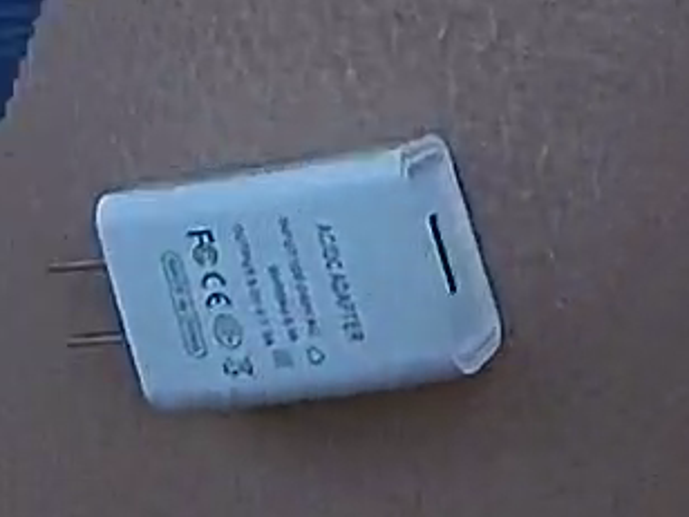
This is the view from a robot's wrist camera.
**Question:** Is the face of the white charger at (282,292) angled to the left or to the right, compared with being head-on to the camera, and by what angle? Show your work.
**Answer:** Normal (right, down, forward): x=-0.32, y=0.22, z=-0.92
Result: Left by 21 degrees

